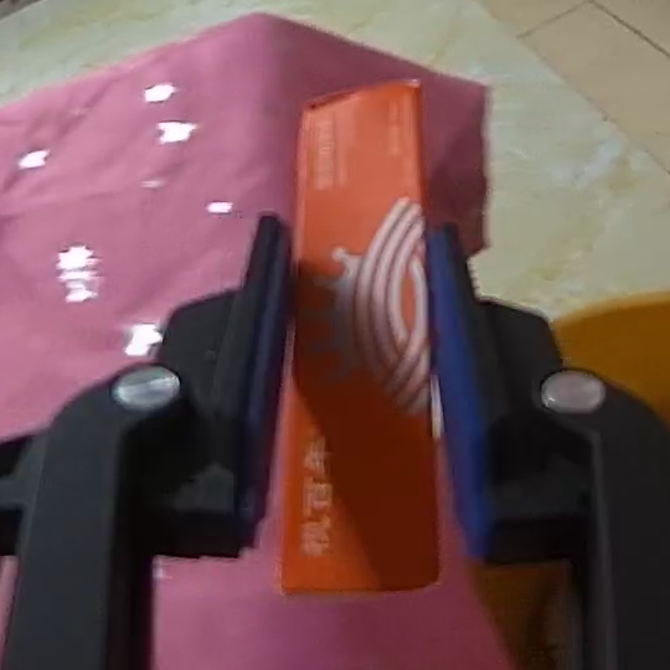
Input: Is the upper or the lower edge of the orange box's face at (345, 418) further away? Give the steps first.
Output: Normal (right, down, forward): [-0.25, -0.31, -0.92]
Result: upper
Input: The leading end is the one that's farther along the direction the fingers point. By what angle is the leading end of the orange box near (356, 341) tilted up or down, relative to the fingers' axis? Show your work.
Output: Ends: upper (356, 82); lower (355, 596)
Axis, lower to upper (right, down, forward): [0.01, -0.94, 0.33]
Fingers: [0.02, -0.57, 0.82]
Result: 36° up
